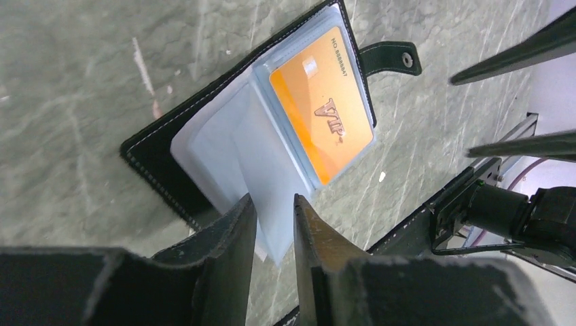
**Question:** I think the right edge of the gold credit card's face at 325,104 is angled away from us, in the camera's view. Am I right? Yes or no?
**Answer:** yes

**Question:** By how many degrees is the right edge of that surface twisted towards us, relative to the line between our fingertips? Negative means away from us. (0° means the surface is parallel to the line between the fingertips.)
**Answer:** -35

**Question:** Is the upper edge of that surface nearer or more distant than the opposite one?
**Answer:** nearer

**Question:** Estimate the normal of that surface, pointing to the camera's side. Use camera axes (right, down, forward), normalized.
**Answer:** x=0.57, y=0.29, z=-0.77

